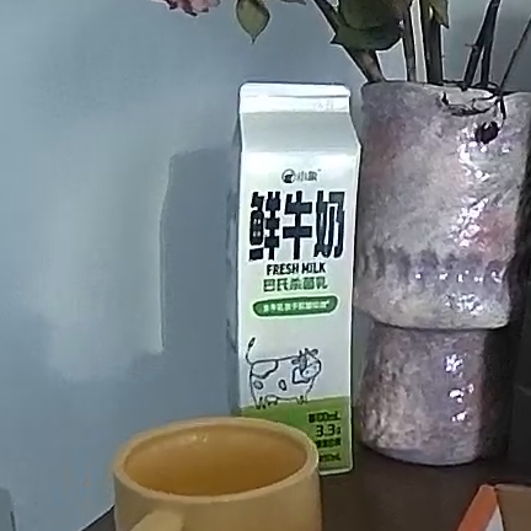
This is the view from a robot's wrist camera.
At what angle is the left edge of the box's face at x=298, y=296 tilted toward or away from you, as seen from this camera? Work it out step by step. Normal (right, down, forward): x=0.16, y=0.15, z=-0.97
Result: 12° toward
